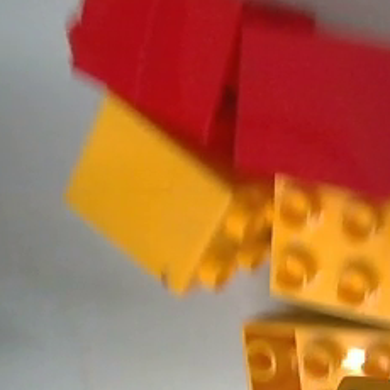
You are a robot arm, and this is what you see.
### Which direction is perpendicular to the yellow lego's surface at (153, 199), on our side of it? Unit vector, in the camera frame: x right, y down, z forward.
x=-0.60, y=0.18, z=-0.78

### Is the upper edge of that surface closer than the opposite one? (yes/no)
yes

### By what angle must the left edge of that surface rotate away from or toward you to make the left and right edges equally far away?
turn it toward me by 40 deg

